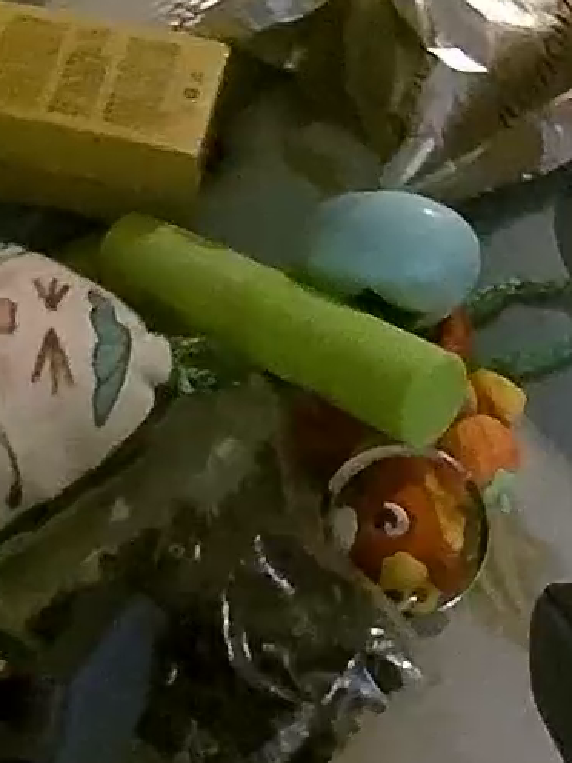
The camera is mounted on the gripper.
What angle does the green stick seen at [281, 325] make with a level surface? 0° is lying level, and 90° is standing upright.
10°
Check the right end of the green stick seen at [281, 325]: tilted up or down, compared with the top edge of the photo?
down
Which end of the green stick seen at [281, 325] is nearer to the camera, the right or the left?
right
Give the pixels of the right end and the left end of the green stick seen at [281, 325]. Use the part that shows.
[458, 416] and [104, 233]
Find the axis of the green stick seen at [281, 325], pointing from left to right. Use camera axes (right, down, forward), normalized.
x=0.73, y=0.40, z=-0.55
